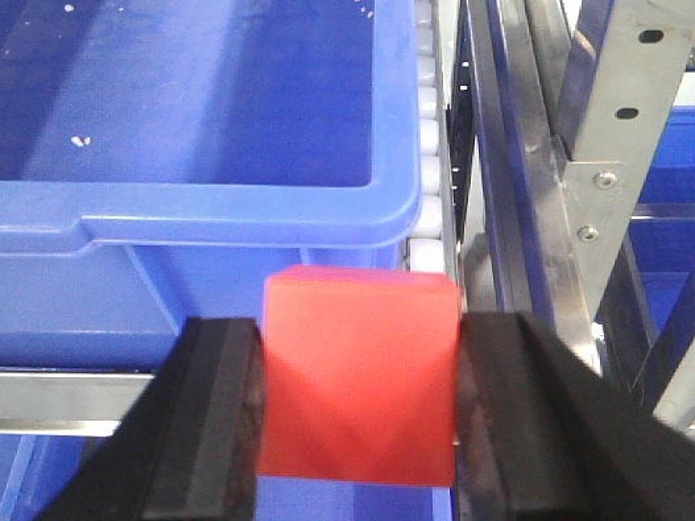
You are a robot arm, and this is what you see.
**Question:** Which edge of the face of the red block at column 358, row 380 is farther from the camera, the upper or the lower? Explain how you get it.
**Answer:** Normal (right, down, forward): [-0.04, 0.25, -0.97]
Result: Lower.

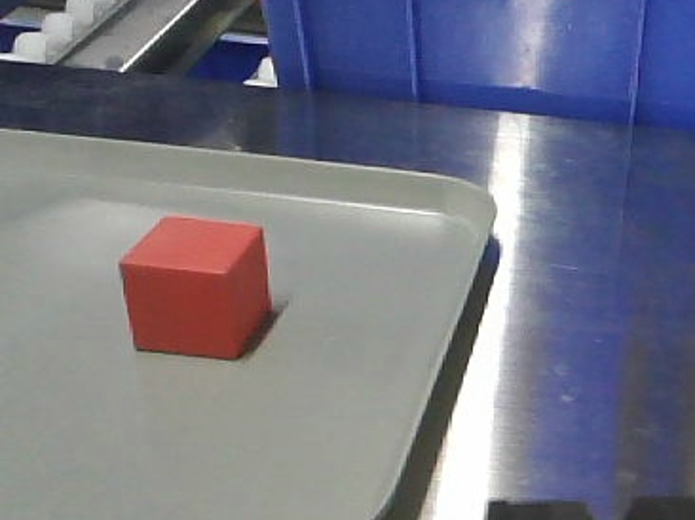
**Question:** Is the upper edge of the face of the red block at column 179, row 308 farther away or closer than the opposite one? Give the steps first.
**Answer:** Normal (right, down, forward): [-0.25, 0.51, -0.82]
Result: Closer.

